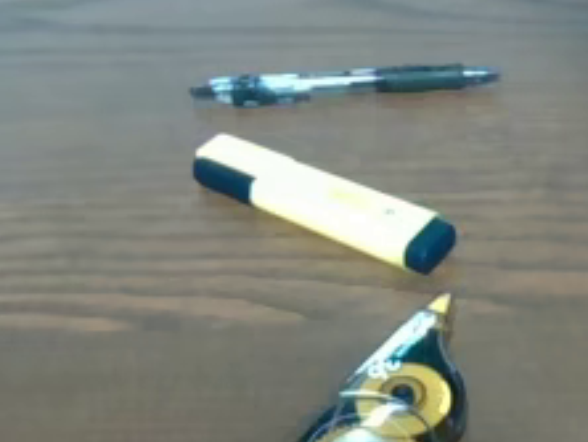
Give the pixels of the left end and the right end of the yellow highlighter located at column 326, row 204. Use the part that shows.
column 197, row 151 and column 448, row 255
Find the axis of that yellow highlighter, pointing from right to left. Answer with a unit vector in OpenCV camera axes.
x=-0.74, y=-0.32, z=0.59
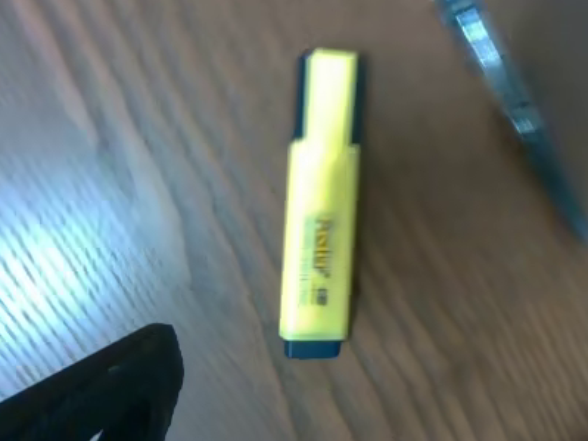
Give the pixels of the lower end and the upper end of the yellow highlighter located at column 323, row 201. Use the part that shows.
column 313, row 358 and column 332, row 49
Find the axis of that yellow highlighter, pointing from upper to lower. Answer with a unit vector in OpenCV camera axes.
x=-0.05, y=0.99, z=0.13
